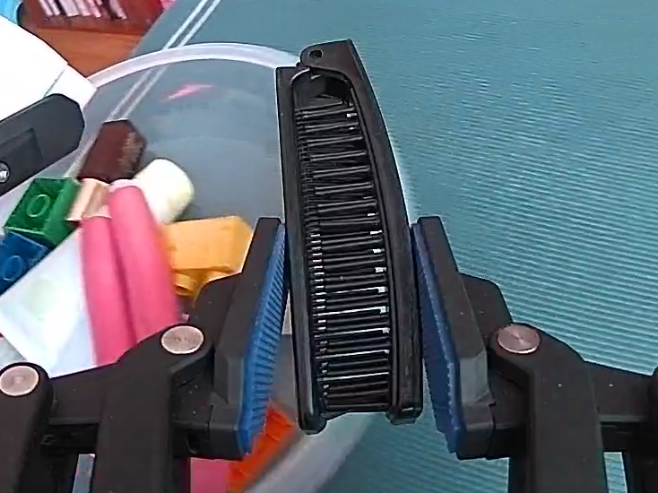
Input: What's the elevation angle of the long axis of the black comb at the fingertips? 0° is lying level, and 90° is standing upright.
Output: 6 deg.
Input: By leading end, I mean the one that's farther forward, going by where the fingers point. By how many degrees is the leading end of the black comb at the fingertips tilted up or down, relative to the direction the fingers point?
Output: 34 deg up.
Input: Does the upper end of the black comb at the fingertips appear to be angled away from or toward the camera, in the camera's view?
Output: Away from the camera.
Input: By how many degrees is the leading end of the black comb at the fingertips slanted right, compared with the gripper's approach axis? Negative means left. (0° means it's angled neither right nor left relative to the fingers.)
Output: -8
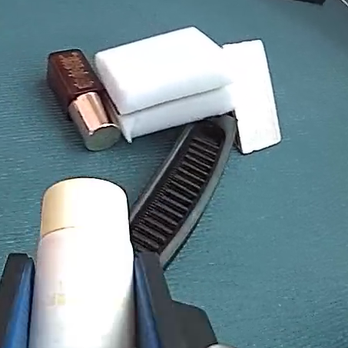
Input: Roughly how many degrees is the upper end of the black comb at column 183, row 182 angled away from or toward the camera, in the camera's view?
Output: 43 deg away from the camera.
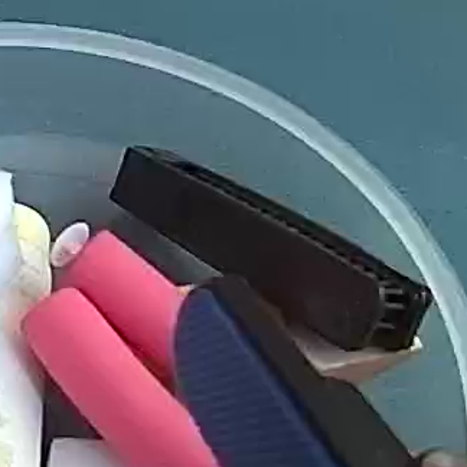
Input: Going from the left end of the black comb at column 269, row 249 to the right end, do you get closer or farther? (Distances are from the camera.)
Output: Closer.
